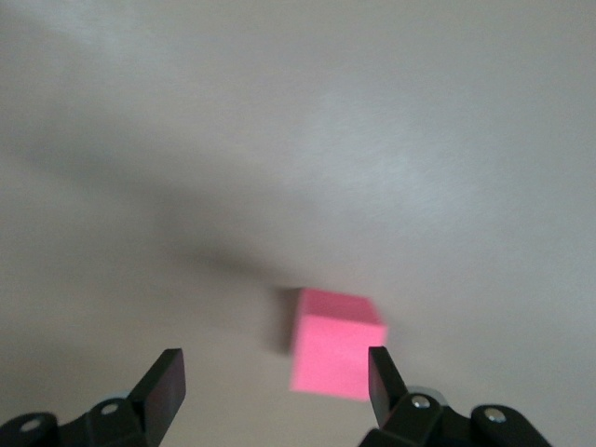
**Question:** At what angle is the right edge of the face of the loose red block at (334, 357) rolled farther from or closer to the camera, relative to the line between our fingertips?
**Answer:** farther by 1°

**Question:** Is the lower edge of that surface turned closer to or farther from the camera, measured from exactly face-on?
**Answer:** farther

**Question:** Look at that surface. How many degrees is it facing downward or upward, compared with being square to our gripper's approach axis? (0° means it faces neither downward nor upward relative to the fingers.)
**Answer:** down by 2°

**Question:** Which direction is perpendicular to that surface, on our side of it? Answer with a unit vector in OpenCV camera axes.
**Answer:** [0.02, 0.14, -0.99]

